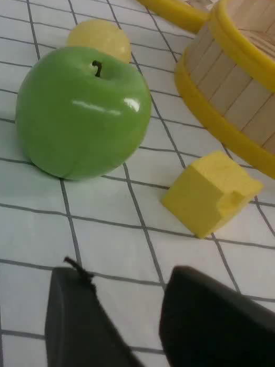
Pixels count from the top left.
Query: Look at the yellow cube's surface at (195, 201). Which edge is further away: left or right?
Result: Left.
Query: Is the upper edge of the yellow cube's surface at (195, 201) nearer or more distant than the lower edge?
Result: Nearer.
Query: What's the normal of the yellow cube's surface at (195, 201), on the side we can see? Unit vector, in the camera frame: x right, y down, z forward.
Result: (-0.55, 0.29, -0.79)
